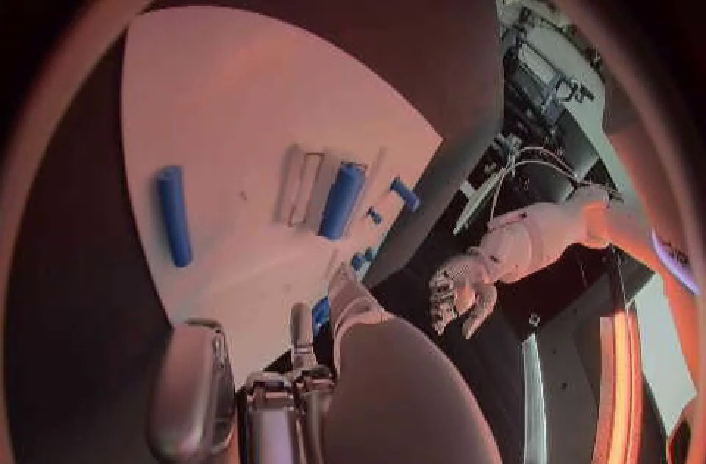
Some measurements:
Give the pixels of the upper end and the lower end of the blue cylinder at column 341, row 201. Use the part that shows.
column 355, row 164 and column 328, row 238
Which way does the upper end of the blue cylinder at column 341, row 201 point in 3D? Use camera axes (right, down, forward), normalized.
[0.41, -0.76, -0.50]
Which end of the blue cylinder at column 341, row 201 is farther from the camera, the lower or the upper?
Lower
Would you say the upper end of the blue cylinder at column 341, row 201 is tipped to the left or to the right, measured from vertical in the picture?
Right
